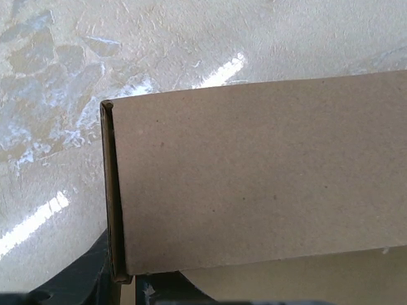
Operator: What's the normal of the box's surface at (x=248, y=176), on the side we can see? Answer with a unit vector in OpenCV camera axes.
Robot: x=0.14, y=-0.27, z=-0.95
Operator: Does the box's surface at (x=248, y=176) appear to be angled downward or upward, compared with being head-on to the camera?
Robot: upward
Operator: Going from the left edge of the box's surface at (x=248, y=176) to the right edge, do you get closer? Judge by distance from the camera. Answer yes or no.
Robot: no
